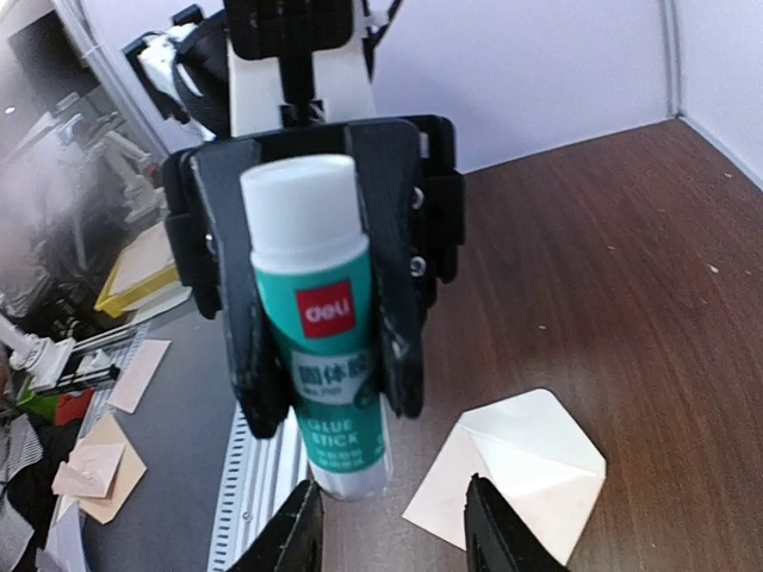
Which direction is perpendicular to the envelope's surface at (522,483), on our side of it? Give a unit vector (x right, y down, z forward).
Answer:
x=-0.39, y=-0.65, z=-0.66
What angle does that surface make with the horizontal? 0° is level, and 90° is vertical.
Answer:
1°
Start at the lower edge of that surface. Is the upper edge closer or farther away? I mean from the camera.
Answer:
farther away
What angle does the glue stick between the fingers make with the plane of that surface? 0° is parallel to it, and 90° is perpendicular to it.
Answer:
64°
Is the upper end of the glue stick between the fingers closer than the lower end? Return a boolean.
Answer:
true
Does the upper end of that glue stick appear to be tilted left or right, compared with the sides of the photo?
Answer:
left
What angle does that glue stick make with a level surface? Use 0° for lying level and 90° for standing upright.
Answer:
64°
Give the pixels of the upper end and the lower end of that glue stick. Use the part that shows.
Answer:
(298,157) and (360,498)
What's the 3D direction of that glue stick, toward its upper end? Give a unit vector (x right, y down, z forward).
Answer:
x=-0.09, y=-0.90, z=-0.42
